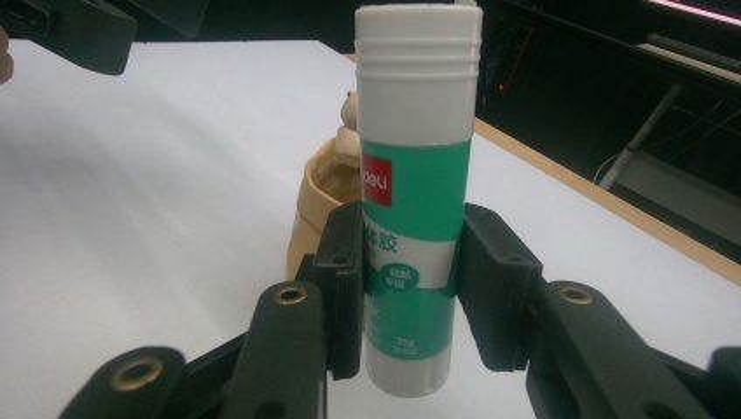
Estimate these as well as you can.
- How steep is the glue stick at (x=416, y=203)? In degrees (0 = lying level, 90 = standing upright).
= 70°.
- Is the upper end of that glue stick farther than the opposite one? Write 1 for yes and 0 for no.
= 0
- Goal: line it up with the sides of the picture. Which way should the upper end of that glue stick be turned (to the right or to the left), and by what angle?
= Turn it 4° left.
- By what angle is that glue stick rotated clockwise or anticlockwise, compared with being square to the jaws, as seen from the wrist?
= 1° clockwise.
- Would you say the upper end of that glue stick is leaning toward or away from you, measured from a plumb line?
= Away.
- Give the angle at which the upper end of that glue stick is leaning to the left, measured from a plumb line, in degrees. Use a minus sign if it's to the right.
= 17
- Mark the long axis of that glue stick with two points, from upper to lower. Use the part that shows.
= (x=428, y=6) and (x=403, y=396)
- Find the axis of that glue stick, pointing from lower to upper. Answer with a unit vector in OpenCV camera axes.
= (0.02, -0.93, -0.37)
